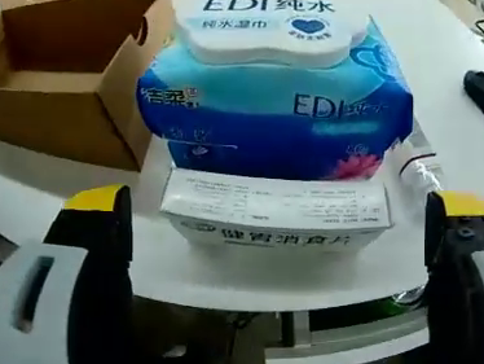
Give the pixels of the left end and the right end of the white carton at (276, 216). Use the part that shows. (162, 199) and (391, 216)
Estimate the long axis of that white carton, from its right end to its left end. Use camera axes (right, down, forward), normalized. [-0.99, -0.10, 0.13]
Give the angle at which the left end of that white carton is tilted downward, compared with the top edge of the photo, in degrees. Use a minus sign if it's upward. -4
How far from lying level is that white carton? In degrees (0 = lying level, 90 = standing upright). 1 degree
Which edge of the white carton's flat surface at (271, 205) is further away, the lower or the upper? upper
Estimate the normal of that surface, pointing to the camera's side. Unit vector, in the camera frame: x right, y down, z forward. [-0.07, -0.45, -0.89]
